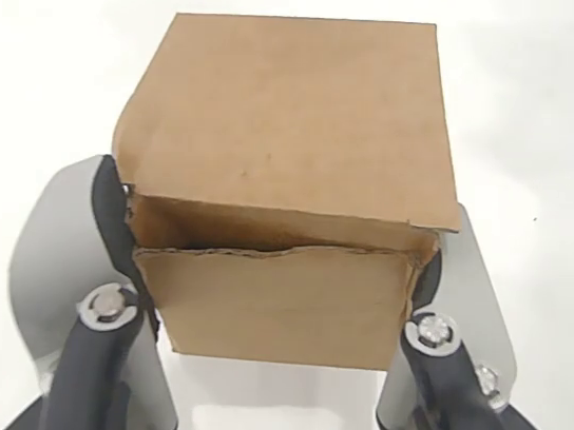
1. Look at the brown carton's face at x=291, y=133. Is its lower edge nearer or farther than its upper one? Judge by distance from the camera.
nearer
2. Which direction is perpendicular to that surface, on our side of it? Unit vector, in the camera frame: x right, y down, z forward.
(-0.01, -0.62, -0.78)
